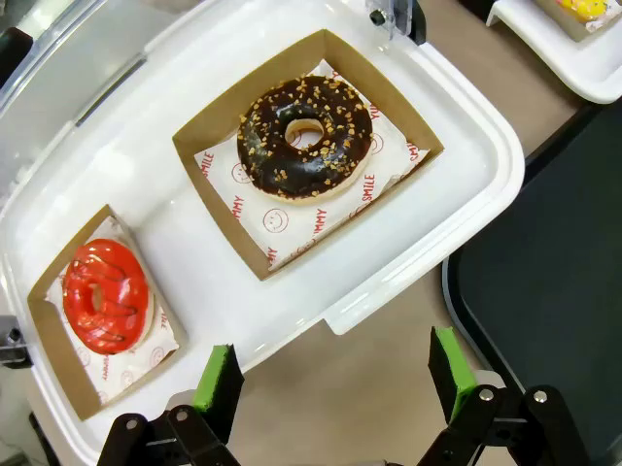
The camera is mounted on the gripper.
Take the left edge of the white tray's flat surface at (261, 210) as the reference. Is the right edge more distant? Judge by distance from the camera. no
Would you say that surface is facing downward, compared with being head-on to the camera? no
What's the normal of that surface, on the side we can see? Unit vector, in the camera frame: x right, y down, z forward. [-0.18, -0.14, -0.97]
